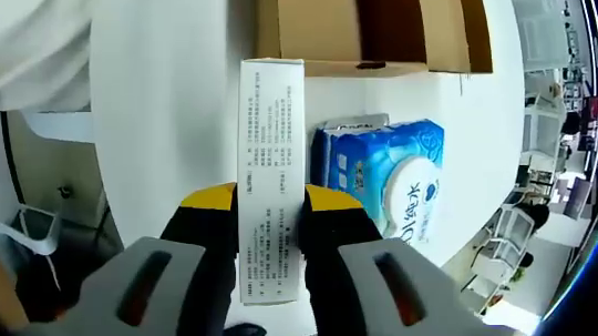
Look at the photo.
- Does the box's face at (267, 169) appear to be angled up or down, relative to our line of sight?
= down
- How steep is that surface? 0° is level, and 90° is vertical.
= 12°
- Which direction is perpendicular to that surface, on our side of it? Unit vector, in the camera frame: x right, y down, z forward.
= x=0.23, y=0.14, z=-0.96
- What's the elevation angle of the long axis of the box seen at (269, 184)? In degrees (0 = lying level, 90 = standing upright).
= 9°
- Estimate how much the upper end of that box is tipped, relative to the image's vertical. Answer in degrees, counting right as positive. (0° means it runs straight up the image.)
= 1
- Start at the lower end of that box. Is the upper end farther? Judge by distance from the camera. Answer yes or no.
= no
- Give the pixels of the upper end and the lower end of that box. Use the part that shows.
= (271, 60) and (266, 304)
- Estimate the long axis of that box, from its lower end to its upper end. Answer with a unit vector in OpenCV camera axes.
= x=0.01, y=-0.99, z=-0.14
